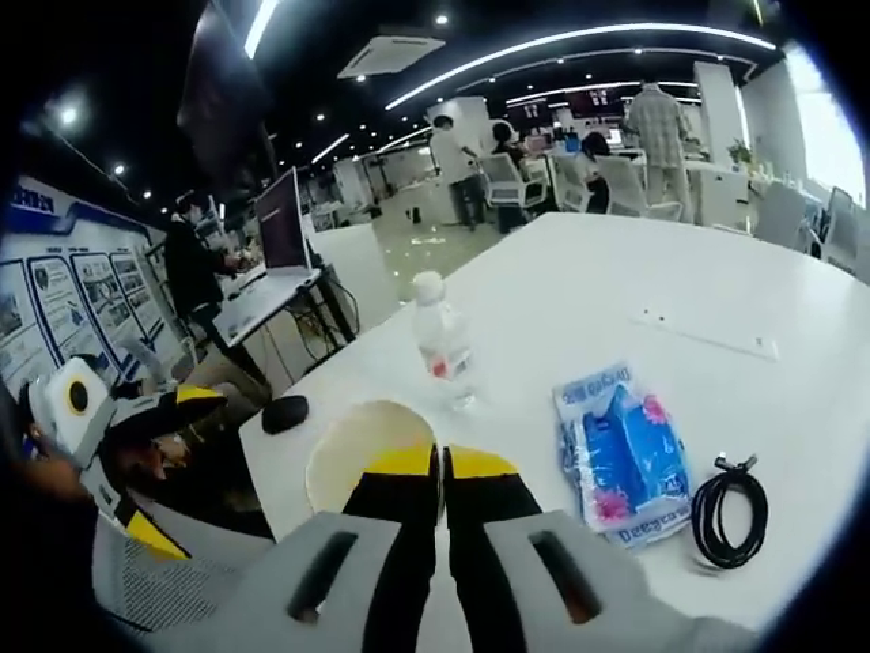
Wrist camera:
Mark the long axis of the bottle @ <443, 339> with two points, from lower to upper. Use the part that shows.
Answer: <461, 407> and <425, 271>
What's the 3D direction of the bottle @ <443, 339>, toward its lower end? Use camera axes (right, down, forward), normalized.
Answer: (0.25, 0.90, 0.35)
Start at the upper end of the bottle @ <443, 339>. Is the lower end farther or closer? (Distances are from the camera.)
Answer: Farther.
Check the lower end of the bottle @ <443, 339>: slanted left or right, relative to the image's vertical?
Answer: Right.
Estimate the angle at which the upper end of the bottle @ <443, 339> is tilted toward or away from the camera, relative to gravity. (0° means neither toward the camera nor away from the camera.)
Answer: Away from the camera by 11 degrees.
